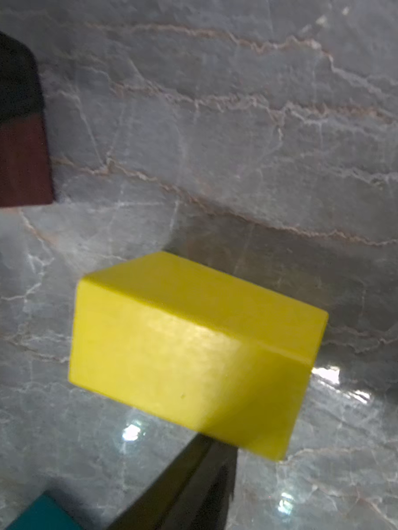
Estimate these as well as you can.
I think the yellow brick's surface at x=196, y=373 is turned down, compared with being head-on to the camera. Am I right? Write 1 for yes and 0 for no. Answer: 1
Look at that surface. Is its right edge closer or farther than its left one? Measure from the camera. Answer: Closer.
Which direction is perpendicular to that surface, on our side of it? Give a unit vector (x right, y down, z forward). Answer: (-0.48, 0.24, -0.84)
